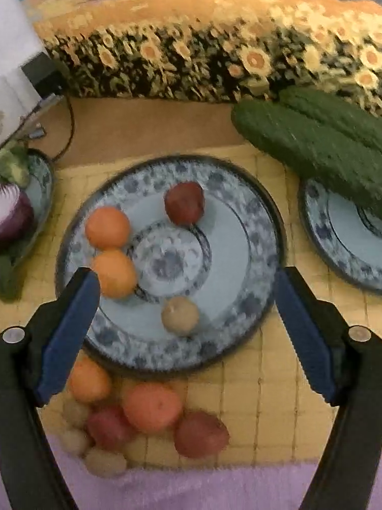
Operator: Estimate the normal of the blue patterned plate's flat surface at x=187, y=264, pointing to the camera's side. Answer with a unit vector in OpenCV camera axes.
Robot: (-0.27, -0.38, -0.89)
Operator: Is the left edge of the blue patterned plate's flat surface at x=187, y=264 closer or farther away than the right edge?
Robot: farther away
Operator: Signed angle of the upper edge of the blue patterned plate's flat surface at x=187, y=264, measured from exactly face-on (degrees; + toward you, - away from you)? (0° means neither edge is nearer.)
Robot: -21
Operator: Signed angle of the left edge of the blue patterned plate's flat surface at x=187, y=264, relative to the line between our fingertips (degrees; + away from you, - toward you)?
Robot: 16
